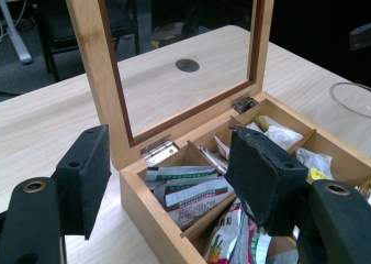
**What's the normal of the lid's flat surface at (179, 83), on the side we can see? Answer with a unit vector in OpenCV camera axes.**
x=0.67, y=0.30, z=-0.68

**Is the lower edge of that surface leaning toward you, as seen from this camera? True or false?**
False

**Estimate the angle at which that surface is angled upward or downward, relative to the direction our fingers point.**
Downward by 4°

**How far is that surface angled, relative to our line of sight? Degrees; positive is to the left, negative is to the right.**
-42

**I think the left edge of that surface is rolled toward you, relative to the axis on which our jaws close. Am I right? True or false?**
True

